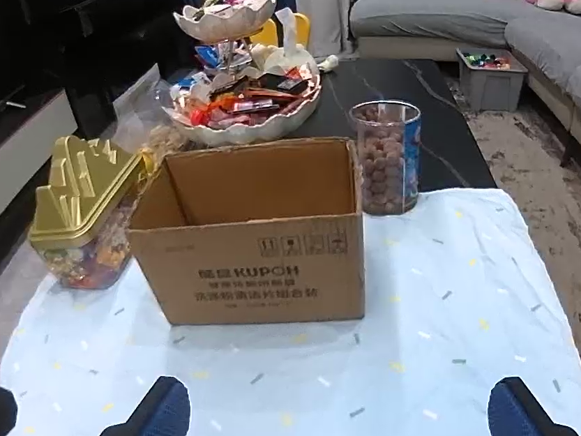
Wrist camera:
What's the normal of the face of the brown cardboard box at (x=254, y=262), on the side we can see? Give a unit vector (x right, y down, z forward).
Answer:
[-0.08, 0.62, -0.78]
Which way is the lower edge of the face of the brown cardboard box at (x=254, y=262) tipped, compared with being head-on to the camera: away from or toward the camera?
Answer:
Away from the camera
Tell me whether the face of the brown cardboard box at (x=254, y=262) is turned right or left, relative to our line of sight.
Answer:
Left
